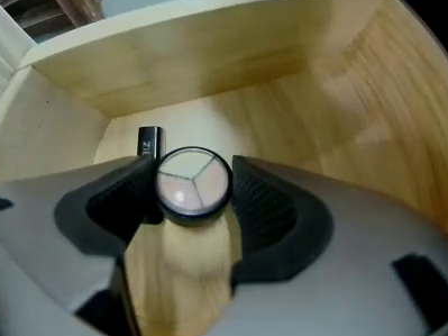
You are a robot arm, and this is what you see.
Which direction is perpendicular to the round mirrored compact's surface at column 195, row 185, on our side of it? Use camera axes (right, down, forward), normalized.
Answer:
x=0.14, y=-0.17, z=-0.98
